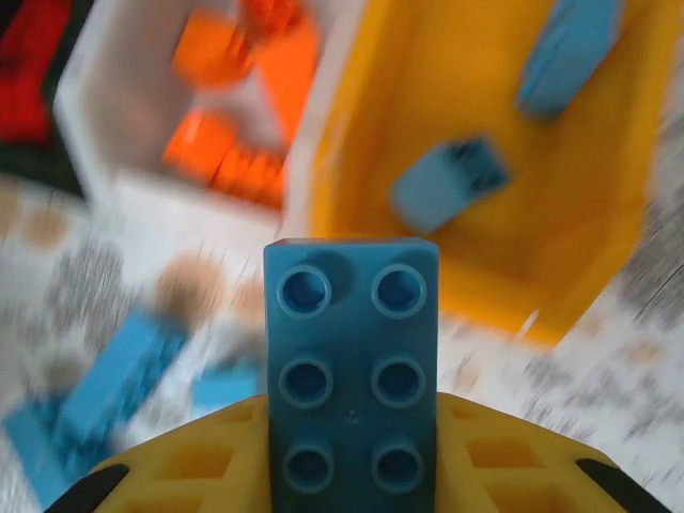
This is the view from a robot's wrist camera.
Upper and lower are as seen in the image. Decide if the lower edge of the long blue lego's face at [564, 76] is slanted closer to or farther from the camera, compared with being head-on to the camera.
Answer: Farther.
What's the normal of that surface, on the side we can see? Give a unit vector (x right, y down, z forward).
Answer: [-0.19, 0.97, -0.15]
